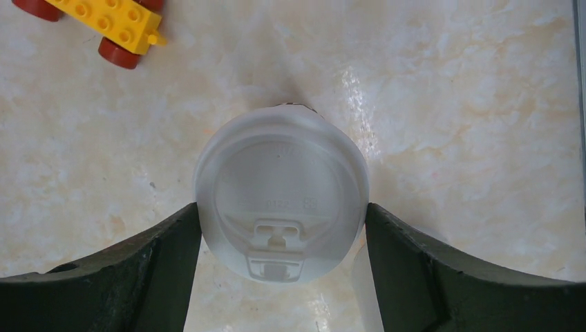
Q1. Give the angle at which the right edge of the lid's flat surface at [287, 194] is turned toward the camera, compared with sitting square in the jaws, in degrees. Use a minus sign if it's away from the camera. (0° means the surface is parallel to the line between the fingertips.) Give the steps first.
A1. Normal (right, down, forward): (0.03, 0.29, -0.96)
Line between the fingertips: (1.00, 0.01, 0.01)
Result: -1

